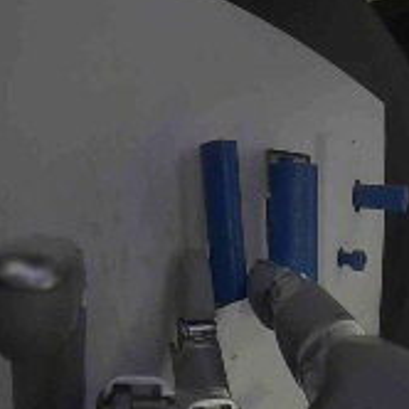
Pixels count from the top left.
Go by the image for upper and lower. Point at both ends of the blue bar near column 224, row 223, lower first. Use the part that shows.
column 230, row 304 and column 217, row 140
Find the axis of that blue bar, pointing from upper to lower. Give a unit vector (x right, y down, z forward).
[0.11, 0.99, 0.08]
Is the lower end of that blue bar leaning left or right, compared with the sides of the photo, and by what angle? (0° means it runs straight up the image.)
5 degrees right
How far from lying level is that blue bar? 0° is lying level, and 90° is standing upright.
2 degrees
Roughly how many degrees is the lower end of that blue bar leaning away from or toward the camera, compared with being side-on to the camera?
8 degrees away from the camera
